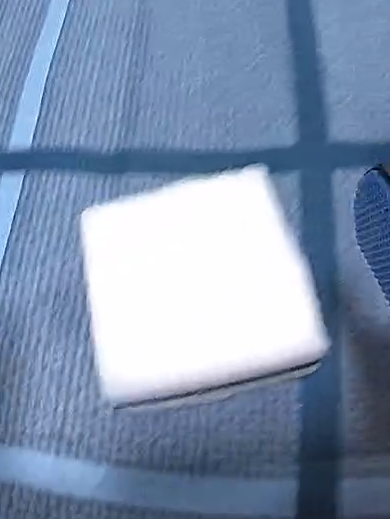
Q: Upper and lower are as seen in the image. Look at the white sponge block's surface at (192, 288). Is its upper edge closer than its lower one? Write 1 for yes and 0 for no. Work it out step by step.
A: Normal (right, down, forward): (-0.08, -0.37, -0.92)
Result: 0
